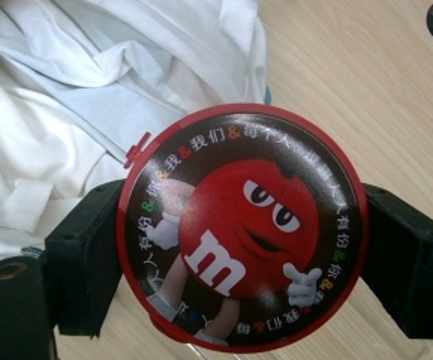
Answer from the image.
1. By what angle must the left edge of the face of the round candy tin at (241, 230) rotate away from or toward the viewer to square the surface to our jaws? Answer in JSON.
{"turn": "none", "degrees": 0}
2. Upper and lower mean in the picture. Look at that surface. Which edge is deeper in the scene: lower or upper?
lower
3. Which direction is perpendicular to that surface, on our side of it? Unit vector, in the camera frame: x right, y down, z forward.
(0.05, 0.10, -0.99)
